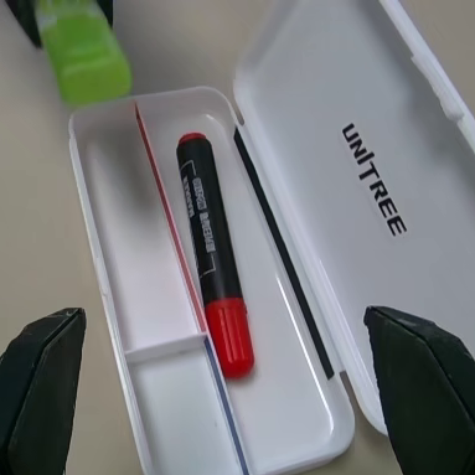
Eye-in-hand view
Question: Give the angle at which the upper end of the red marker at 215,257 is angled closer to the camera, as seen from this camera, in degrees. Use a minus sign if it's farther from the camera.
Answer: -27

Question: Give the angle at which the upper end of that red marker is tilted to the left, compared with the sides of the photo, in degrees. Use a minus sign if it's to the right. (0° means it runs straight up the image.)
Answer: 11

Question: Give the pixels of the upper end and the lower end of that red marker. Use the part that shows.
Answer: 191,133 and 238,378

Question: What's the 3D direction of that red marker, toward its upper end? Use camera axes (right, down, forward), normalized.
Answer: x=-0.19, y=-0.87, z=0.46

